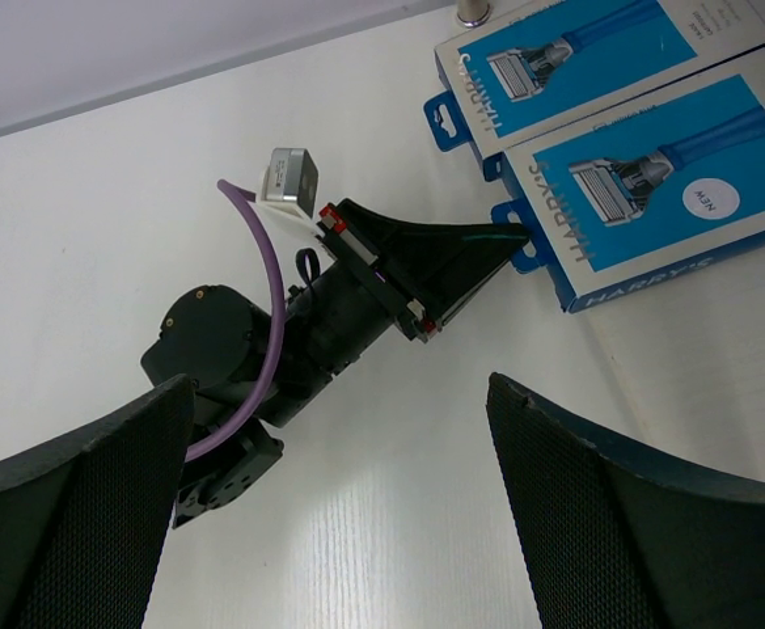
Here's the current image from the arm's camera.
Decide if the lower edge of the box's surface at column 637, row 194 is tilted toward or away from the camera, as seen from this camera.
toward the camera
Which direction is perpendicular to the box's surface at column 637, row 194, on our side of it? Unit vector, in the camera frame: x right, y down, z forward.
(-0.25, -0.28, -0.93)
